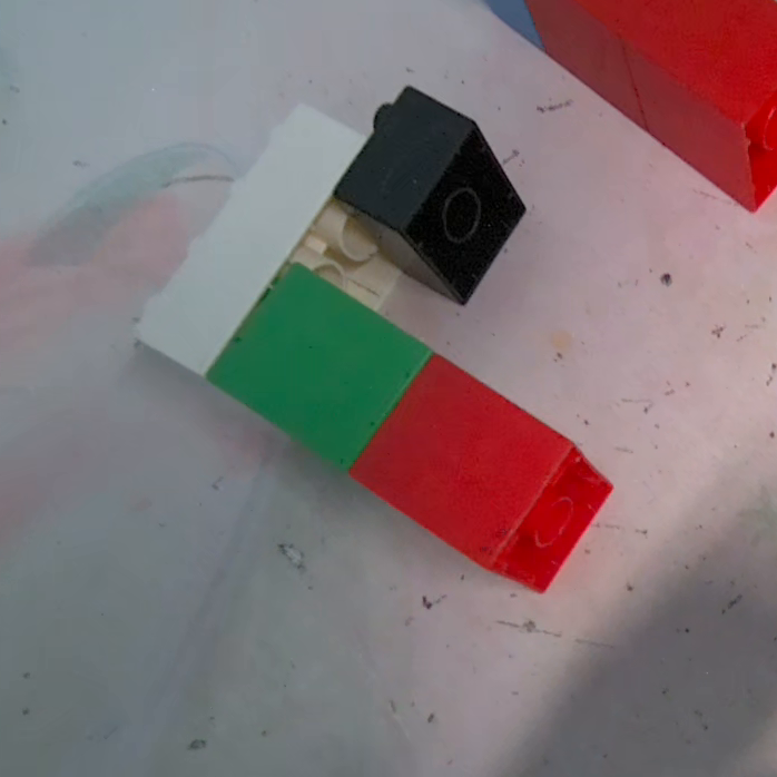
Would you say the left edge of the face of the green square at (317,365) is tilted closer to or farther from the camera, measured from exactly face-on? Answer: farther
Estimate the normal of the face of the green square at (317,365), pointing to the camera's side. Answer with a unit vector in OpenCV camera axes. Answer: [-0.48, -0.33, -0.81]
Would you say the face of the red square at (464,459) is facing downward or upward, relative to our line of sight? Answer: up
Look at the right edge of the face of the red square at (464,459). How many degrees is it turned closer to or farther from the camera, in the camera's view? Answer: closer by 26°
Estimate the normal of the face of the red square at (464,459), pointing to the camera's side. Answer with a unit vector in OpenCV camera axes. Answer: [-0.48, -0.32, -0.82]
